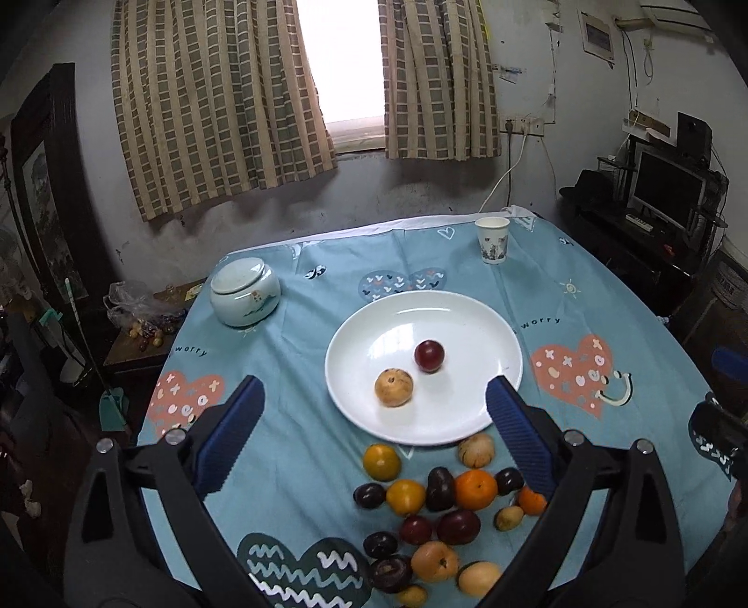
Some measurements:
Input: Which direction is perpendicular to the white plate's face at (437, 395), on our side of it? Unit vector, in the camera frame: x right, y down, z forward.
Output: [-0.11, -0.77, -0.63]
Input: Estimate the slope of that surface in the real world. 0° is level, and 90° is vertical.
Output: 1°.
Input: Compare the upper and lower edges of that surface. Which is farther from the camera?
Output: The upper edge.
